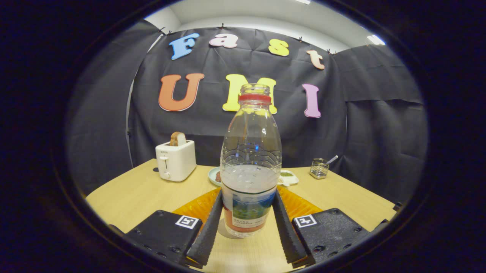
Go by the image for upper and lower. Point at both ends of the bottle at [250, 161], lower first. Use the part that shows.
[244, 237] and [255, 83]
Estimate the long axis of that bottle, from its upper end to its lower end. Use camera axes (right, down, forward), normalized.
(-0.05, 1.00, -0.03)
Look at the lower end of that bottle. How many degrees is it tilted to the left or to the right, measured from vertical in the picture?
To the left by 4°
